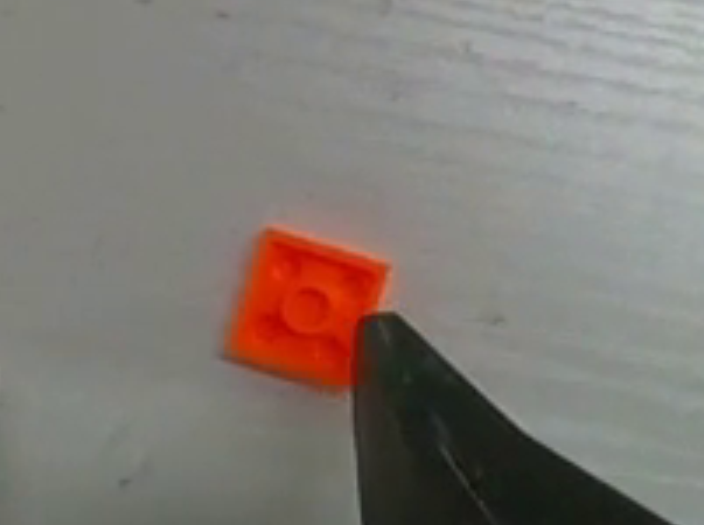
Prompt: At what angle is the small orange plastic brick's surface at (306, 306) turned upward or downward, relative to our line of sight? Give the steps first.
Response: Normal (right, down, forward): x=0.01, y=-0.10, z=-1.00
Result: 4 degrees up

